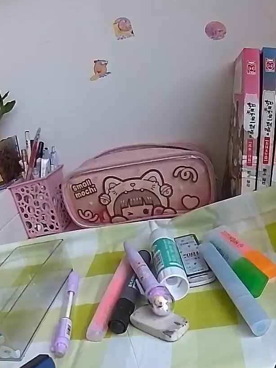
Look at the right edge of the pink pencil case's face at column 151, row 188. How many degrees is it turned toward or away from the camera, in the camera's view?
2 degrees toward the camera
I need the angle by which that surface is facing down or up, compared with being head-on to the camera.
14 degrees down
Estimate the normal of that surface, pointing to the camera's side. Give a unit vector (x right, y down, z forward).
[-0.08, 0.24, -0.97]
